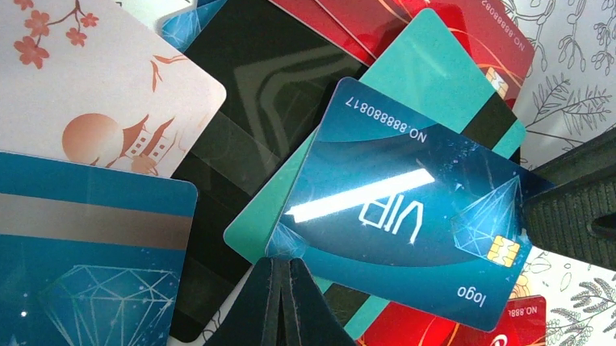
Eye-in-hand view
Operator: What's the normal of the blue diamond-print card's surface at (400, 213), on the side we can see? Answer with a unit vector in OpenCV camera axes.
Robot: x=0.32, y=0.17, z=-0.93
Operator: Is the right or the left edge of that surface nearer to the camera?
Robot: Left
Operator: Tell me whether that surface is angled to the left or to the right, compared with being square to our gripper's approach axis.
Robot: Right
